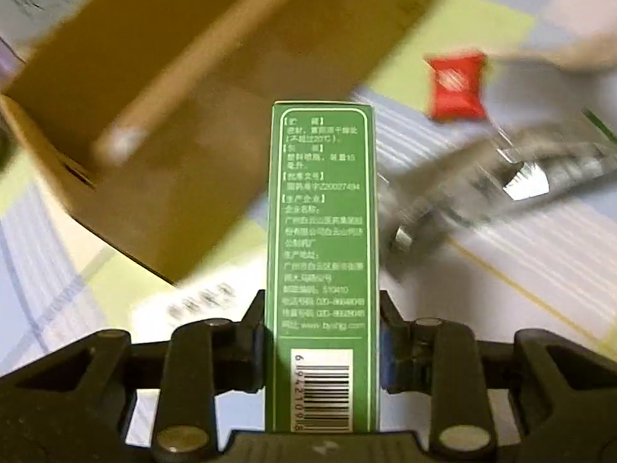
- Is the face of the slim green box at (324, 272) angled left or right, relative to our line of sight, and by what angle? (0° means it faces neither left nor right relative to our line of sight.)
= 2° left
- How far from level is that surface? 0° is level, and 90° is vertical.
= 21°
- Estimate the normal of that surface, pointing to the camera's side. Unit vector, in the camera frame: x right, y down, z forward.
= [-0.07, -0.17, -0.98]
